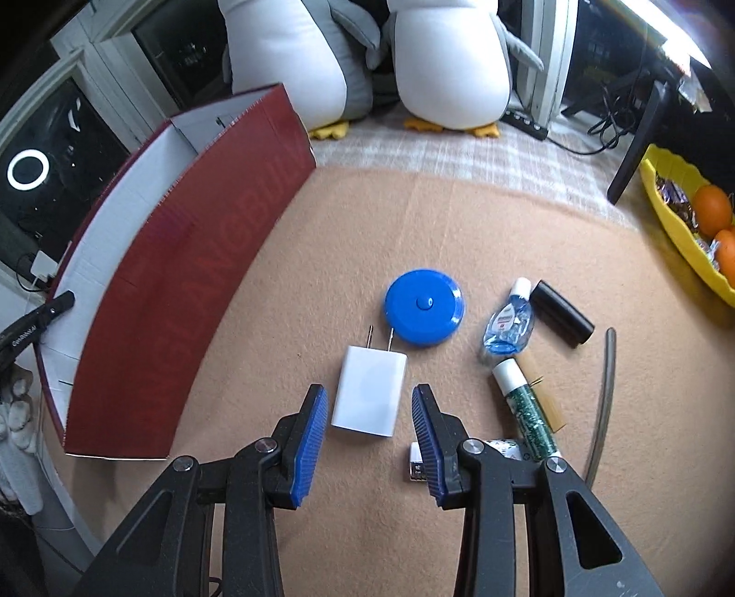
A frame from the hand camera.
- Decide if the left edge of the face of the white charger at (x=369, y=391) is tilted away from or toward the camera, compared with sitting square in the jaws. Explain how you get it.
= Normal (right, down, forward): x=-0.15, y=-0.39, z=-0.91
Line between the fingertips: x=1.00, y=0.00, z=0.00
Result: away
